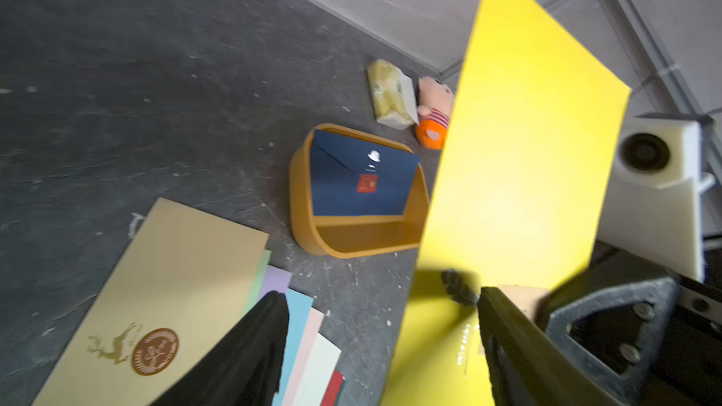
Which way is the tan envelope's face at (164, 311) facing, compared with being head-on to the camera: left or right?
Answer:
Right
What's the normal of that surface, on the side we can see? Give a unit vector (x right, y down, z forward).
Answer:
[0.64, -0.25, -0.73]
